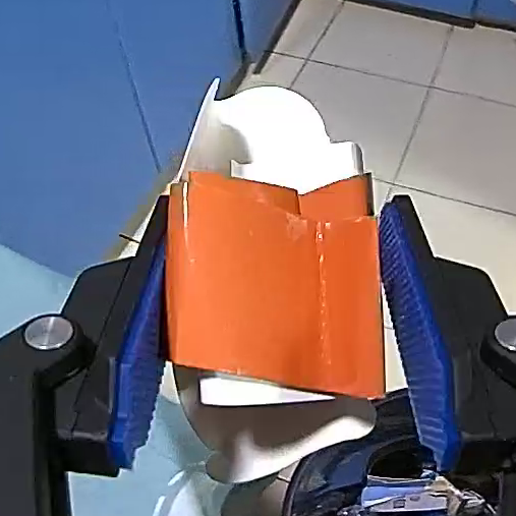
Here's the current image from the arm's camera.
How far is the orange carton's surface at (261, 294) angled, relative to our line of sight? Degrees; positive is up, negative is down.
7
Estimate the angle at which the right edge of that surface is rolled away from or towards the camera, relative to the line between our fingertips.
Away from the camera by 27°
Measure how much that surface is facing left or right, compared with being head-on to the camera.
Right by 26°
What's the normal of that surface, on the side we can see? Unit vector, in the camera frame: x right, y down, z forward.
x=0.43, y=-0.17, z=-0.89
